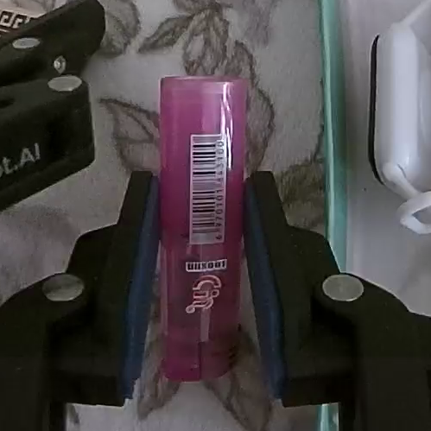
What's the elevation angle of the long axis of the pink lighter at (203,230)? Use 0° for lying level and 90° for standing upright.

14°

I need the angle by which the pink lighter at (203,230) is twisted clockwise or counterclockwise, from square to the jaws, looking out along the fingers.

clockwise by 2°

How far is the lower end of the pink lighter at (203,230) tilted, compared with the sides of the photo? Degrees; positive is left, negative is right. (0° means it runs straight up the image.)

2

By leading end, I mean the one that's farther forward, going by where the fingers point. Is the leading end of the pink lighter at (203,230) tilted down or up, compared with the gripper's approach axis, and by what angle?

up by 67°

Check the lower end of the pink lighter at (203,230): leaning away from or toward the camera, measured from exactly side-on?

away

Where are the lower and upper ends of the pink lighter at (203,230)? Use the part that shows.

(198,381) and (208,78)

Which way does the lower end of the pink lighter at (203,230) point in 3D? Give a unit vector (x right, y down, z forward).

[-0.03, 0.99, 0.16]

